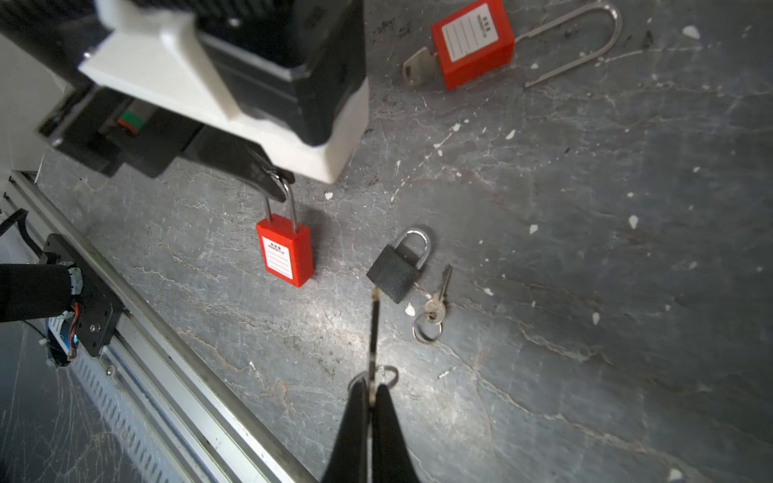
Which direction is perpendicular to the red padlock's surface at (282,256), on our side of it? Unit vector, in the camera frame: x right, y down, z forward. (-0.39, 0.41, -0.82)
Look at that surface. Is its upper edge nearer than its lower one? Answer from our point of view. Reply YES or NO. YES
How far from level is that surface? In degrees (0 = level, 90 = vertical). 30°
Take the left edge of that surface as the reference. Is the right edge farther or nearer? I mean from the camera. nearer
